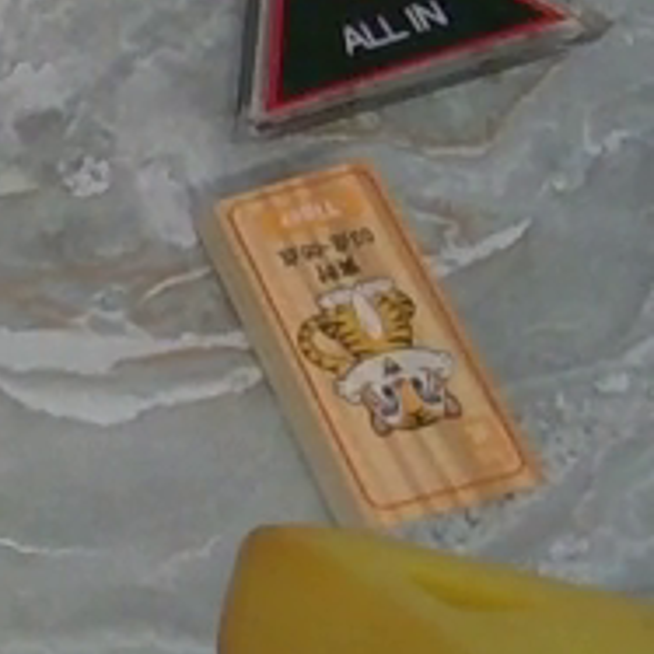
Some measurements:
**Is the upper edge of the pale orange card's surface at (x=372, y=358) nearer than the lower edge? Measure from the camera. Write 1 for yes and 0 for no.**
0

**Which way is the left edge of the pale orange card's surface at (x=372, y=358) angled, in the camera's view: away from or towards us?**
Towards

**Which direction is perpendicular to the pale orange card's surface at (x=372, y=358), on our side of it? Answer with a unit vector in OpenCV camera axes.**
x=0.27, y=-0.24, z=-0.93

